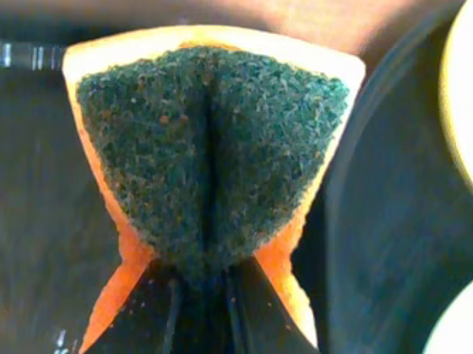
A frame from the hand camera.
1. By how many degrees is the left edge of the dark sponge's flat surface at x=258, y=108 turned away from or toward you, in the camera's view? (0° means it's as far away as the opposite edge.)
11° toward me.
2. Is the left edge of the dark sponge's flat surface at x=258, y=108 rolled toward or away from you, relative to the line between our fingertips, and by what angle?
4° toward me.
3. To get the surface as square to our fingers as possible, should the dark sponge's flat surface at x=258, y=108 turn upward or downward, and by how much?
Turn it 25° downward.
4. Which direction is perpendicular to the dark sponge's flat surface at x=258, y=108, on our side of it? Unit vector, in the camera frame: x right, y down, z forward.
x=0.14, y=0.19, z=-0.97
